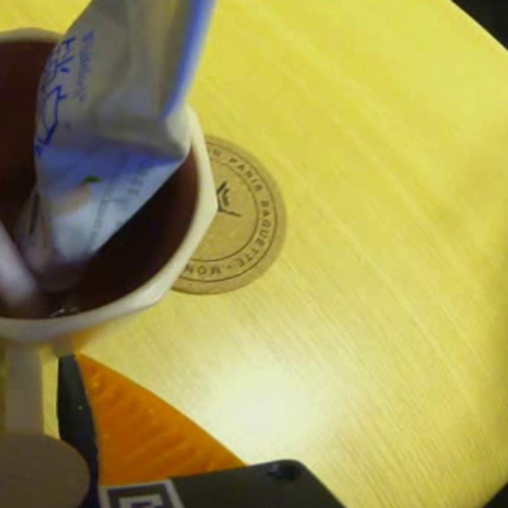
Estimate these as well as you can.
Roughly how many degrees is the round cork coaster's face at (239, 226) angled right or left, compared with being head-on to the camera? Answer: right by 25°
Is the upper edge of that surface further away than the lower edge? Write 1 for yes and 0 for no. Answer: 1
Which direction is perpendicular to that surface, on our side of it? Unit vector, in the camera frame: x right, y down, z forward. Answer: x=0.43, y=-0.32, z=-0.85
